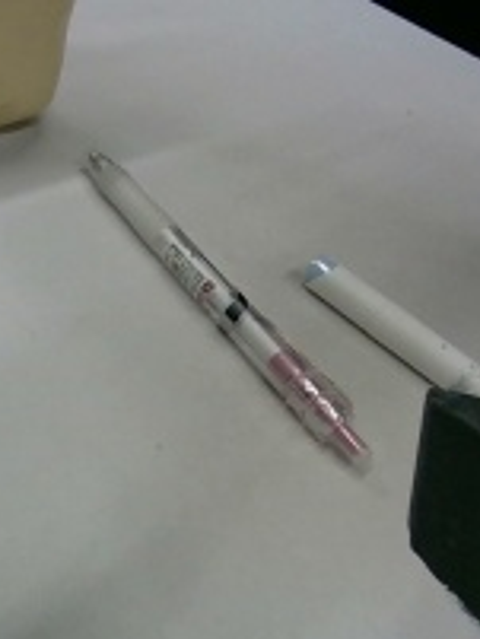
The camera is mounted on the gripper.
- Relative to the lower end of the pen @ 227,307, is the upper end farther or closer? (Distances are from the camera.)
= Farther.
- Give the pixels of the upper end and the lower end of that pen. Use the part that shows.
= 87,157 and 370,460
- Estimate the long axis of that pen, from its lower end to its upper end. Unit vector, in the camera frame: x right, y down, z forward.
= x=-0.61, y=-0.66, z=0.45
